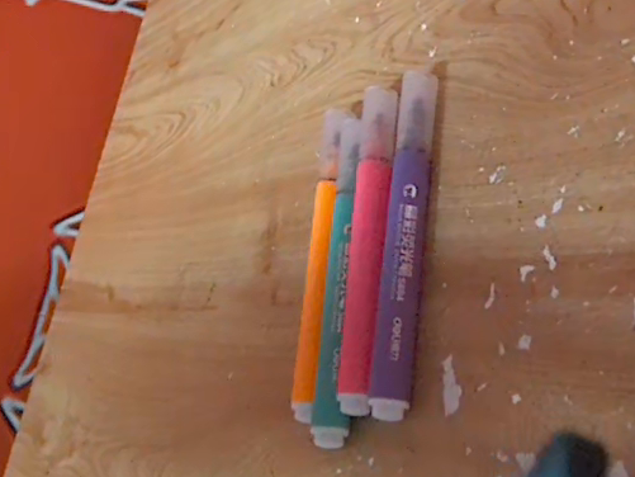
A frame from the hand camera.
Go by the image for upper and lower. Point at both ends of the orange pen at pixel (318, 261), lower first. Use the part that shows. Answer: (301, 422) and (334, 109)
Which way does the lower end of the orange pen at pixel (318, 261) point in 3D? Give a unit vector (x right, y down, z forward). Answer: x=-0.09, y=0.92, z=-0.39
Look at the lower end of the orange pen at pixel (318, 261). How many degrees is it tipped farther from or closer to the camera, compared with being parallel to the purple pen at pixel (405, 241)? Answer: 5 degrees closer
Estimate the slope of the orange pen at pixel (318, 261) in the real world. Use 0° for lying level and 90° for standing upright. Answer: 1 degree
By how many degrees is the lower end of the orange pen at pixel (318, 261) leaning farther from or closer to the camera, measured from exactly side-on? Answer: 22 degrees closer
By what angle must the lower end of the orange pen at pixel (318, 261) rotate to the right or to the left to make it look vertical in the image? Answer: turn it 6 degrees right
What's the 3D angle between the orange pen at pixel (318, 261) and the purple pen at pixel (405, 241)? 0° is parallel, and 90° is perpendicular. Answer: 5 degrees
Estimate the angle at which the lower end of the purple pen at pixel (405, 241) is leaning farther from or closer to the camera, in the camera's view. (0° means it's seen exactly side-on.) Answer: 19 degrees closer
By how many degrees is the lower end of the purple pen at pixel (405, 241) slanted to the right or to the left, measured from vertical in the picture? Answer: 5 degrees left
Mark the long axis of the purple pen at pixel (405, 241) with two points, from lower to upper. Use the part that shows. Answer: (388, 421) and (421, 71)
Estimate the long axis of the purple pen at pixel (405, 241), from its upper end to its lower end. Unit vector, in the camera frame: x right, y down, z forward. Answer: x=-0.13, y=0.94, z=-0.31
